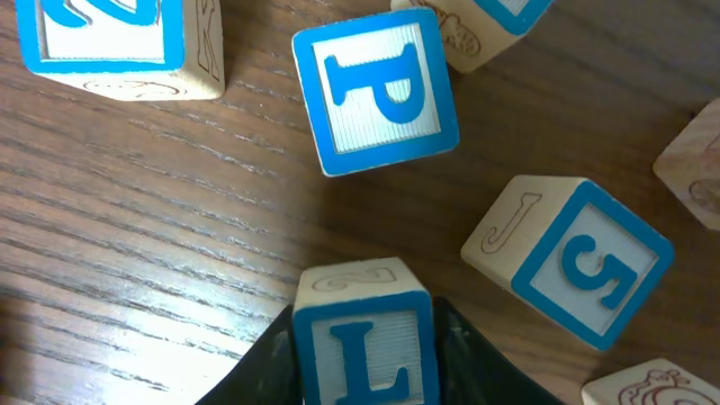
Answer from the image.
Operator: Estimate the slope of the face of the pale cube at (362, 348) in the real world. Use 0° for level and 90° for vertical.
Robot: 4 degrees
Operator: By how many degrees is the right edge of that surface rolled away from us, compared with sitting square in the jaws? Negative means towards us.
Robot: 5
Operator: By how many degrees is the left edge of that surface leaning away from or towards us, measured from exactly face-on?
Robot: 6 degrees towards us
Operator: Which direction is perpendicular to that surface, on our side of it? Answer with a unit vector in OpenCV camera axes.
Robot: [0.08, 0.01, -1.00]
